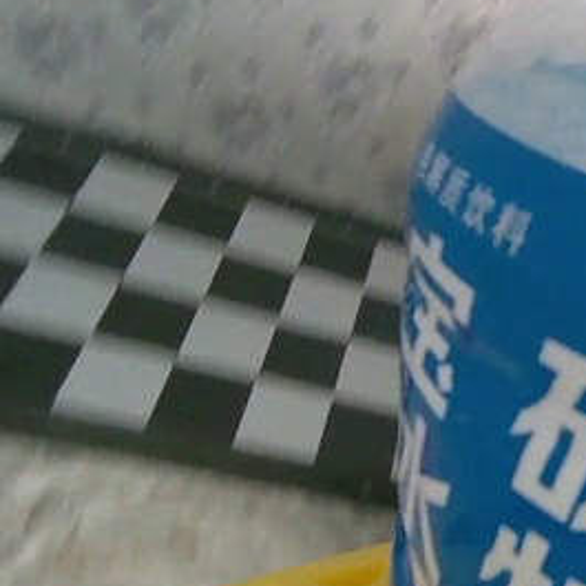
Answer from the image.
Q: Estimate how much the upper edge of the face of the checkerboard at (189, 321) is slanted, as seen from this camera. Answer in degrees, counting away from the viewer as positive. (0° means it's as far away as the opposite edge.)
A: 35
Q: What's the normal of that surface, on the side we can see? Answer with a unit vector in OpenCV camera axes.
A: [0.17, -0.60, -0.78]
